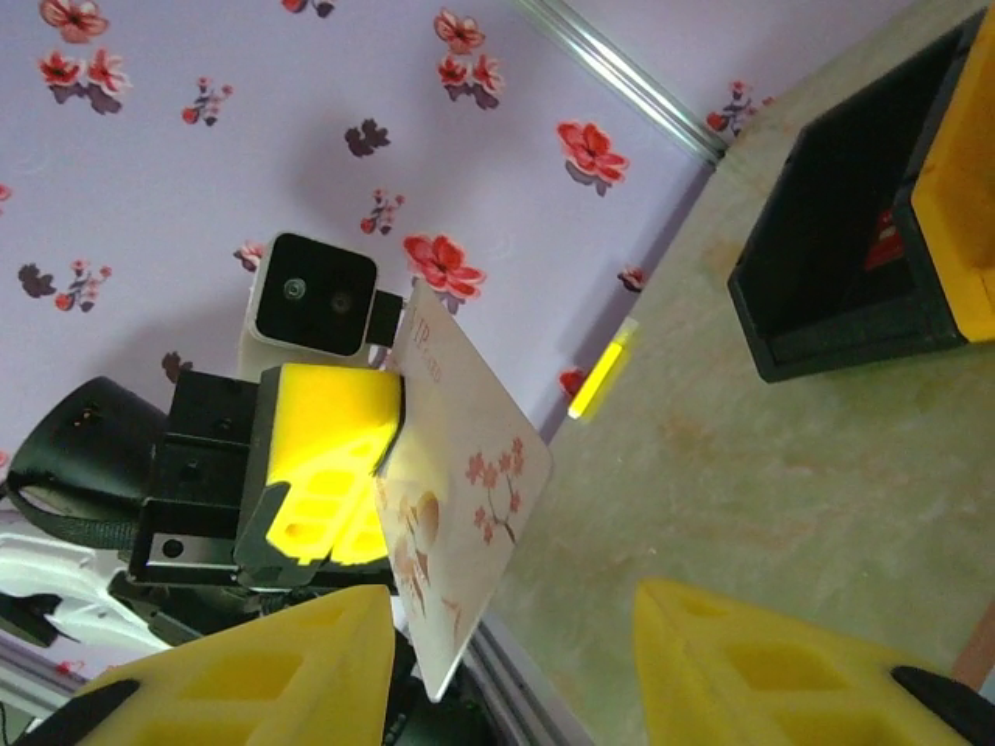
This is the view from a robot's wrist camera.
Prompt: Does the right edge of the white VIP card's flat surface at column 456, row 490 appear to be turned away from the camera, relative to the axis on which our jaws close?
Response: no

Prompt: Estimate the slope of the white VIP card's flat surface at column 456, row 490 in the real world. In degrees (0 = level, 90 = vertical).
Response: 26°

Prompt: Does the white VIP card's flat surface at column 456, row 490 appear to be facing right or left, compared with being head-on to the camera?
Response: left

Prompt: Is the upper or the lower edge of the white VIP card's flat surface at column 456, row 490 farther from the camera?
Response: the upper edge

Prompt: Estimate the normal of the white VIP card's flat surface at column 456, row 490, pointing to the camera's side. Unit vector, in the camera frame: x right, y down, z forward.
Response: (-0.85, -0.22, -0.47)

